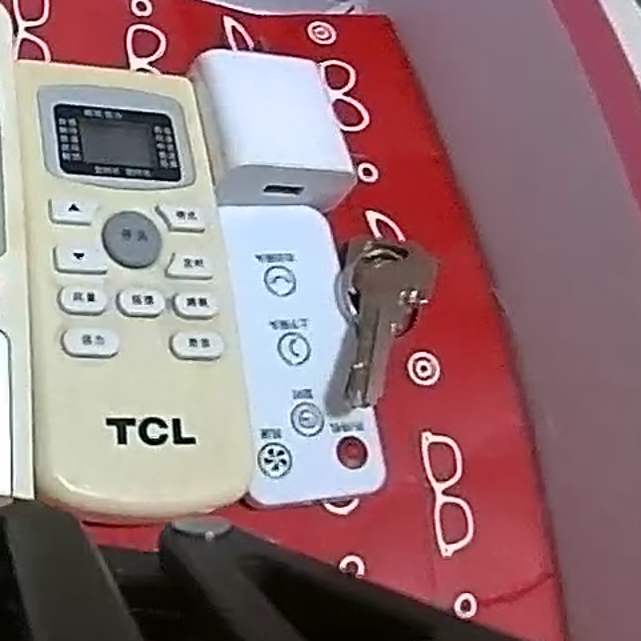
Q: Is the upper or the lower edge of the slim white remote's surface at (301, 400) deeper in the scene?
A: Upper
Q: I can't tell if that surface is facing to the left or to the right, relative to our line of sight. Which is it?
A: Right
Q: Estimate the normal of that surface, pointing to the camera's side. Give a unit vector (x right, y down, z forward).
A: [0.40, -0.46, -0.79]
